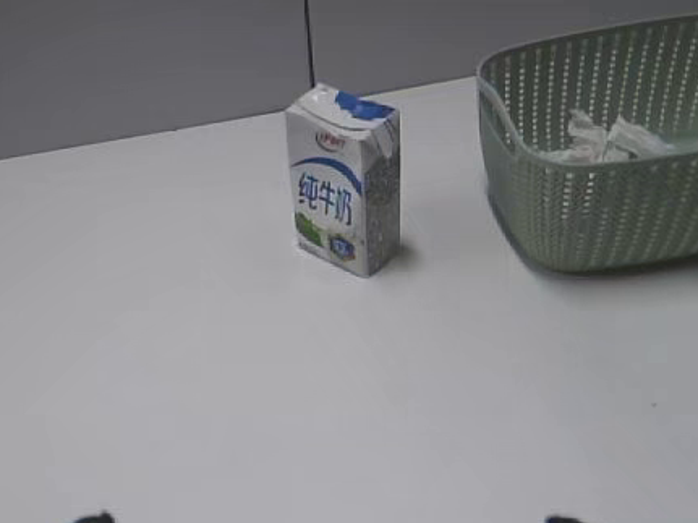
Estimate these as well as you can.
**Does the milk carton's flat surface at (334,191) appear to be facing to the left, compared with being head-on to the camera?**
Yes.

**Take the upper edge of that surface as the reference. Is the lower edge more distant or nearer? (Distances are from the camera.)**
More distant.

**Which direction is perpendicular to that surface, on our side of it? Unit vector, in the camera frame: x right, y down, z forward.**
(-0.62, 0.55, -0.57)

